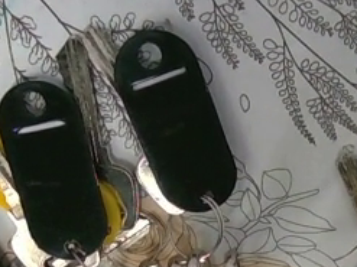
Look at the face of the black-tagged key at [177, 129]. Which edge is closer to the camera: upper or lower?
upper
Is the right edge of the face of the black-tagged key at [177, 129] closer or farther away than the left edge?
closer
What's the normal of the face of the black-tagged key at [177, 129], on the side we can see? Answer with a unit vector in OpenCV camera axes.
[-0.14, 0.19, -0.97]
